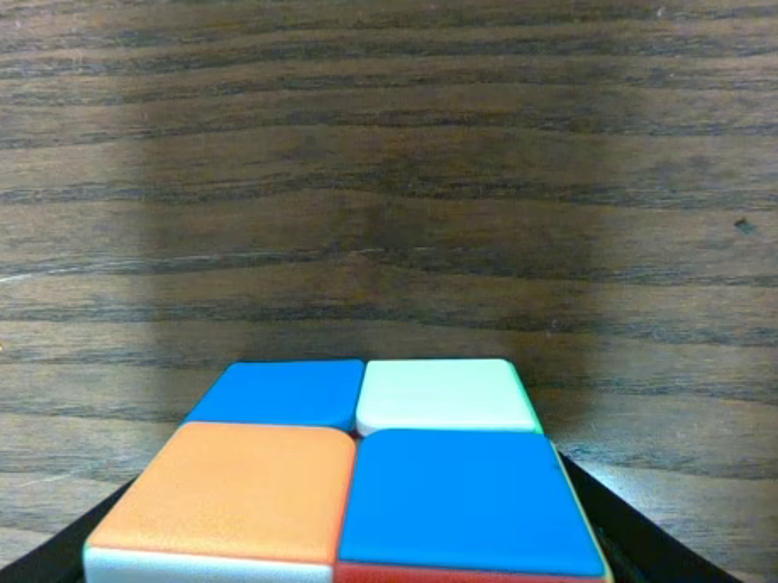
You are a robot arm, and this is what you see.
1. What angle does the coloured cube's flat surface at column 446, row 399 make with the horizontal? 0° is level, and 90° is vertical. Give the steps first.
Normal (right, down, forward): [-0.03, -0.97, -0.24]
Up: [-0.04, 0.24, -0.97]
Result: 90°
